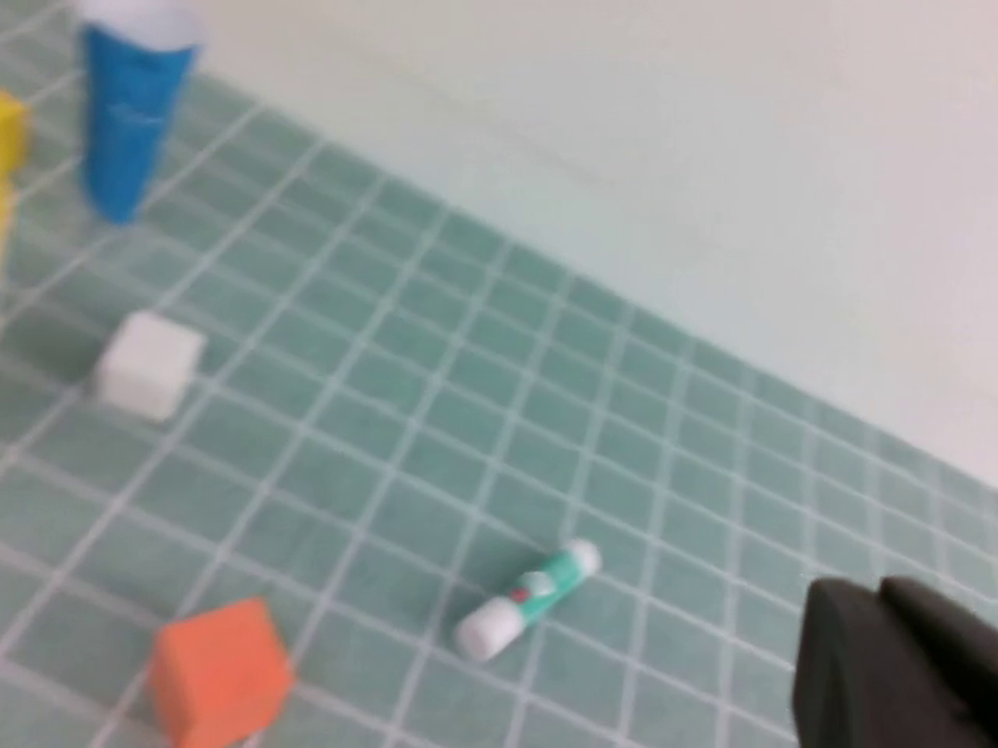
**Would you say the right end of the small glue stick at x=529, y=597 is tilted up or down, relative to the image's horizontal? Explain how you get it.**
Ends: right x=594, y=545; left x=462, y=651
Result: up

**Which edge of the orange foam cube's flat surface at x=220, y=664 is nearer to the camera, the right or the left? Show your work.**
Normal (right, down, forward): [0.41, -0.65, -0.64]
Result: the left edge

